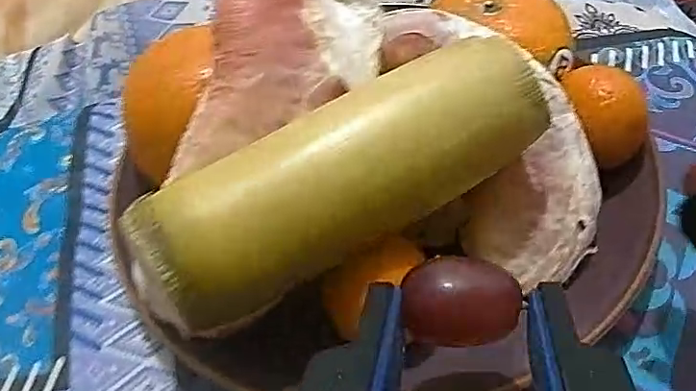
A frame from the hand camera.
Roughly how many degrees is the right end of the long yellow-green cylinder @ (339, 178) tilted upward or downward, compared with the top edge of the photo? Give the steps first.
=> Ends: right (539, 69); left (143, 289)
Result: 29° up.
